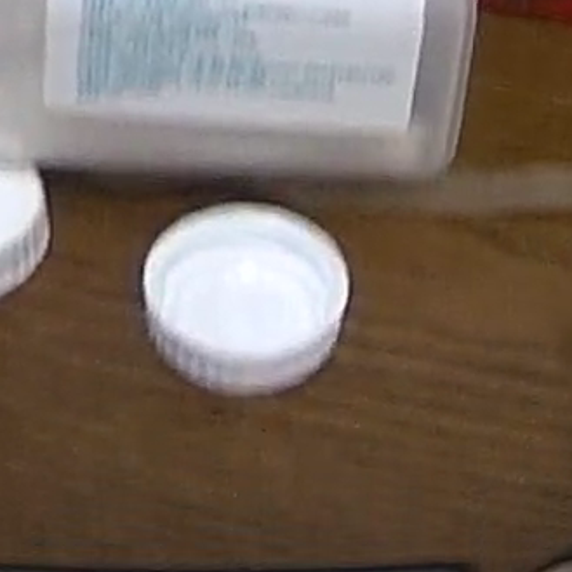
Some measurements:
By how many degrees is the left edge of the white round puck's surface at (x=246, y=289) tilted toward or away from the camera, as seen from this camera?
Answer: 0°
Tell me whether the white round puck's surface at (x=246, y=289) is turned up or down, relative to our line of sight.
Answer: up
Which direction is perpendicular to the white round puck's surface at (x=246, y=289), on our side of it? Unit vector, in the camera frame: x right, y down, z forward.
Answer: x=0.03, y=-0.59, z=-0.80
